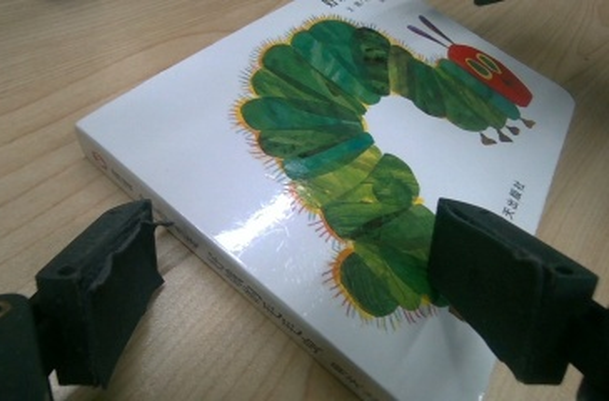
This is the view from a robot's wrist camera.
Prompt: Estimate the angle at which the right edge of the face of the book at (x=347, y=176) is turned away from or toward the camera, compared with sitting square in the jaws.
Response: Away by 13°.

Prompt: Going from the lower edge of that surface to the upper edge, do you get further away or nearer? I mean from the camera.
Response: Further away.

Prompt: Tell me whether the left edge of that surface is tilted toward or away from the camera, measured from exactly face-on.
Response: Toward.

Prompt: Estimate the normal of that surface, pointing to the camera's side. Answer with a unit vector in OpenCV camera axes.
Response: [0.34, -0.48, -0.81]

